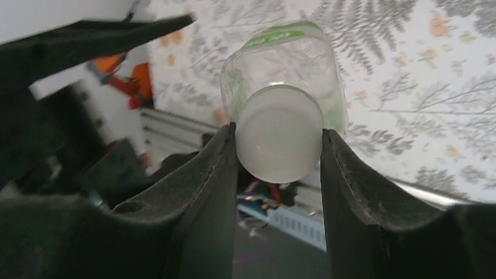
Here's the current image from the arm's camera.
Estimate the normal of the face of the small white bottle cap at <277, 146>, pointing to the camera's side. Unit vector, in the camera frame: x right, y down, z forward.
[-0.02, 0.33, -0.94]
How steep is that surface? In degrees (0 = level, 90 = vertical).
46°
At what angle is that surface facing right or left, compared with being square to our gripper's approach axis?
5° right
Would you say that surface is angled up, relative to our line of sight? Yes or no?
no
